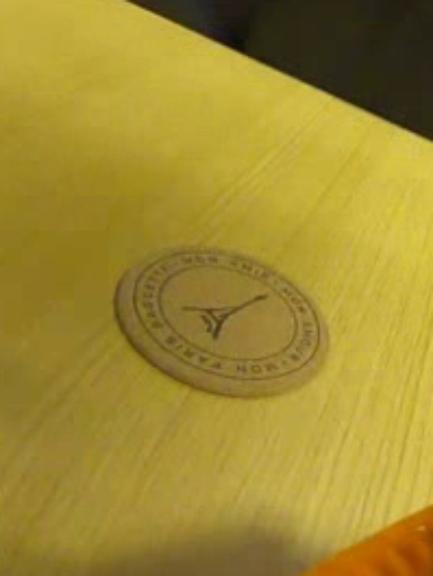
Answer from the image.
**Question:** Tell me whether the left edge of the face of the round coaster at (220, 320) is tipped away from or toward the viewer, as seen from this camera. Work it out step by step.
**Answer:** Normal (right, down, forward): x=0.24, y=-0.71, z=-0.67
Result: toward the viewer

